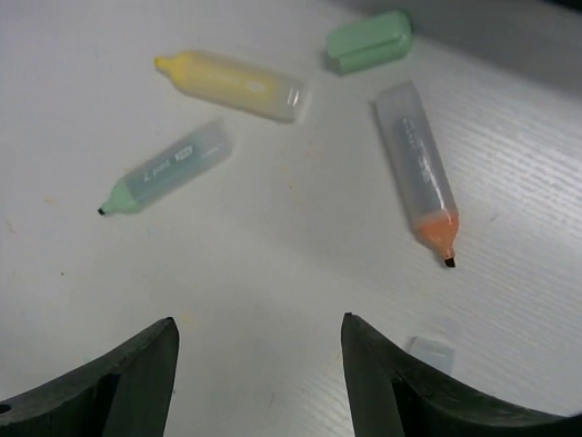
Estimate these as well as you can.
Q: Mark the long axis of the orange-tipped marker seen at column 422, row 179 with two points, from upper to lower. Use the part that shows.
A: column 393, row 87 and column 449, row 268
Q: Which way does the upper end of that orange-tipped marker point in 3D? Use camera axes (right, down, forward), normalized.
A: [-0.29, -0.95, 0.12]
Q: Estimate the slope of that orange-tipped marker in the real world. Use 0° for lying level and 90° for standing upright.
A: 0°
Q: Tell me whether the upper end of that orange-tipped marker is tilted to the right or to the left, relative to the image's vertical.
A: to the left
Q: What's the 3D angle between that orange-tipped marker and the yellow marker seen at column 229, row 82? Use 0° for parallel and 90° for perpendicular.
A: 53°
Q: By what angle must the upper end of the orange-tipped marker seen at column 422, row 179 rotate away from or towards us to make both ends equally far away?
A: turn it towards us by 7°
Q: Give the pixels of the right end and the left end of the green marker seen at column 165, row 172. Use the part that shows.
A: column 230, row 133 and column 99, row 213
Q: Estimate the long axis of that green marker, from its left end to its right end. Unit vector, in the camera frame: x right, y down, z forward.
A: [0.87, -0.46, -0.16]
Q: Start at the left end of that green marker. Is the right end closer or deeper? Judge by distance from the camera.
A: closer
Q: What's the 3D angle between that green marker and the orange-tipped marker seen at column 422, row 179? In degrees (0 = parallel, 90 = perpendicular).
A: 80°
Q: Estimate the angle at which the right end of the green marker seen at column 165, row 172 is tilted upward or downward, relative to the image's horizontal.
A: upward by 32°
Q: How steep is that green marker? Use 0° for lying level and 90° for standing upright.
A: 2°
